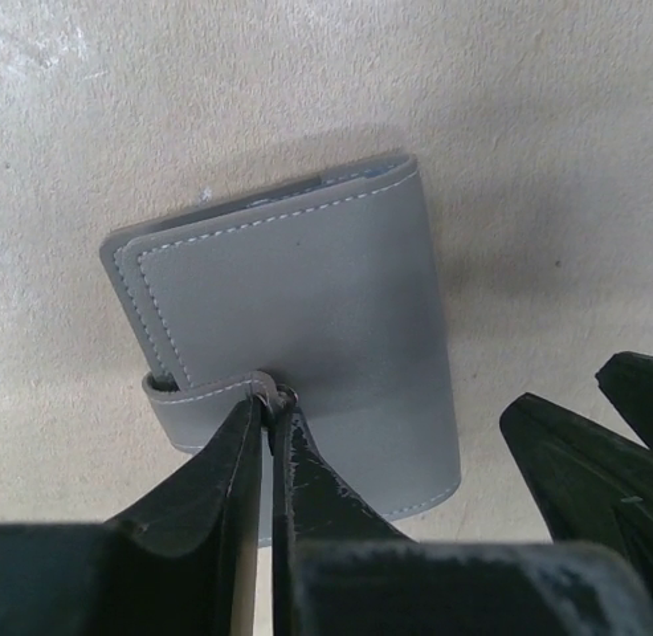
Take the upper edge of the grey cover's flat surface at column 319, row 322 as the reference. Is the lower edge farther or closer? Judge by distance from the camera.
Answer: Farther.
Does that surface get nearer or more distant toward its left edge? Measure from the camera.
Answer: Nearer.
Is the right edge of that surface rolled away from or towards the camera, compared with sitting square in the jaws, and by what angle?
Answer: 8 deg away from the camera.
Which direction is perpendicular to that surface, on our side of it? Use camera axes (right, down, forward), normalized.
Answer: (0.18, 0.45, -0.88)
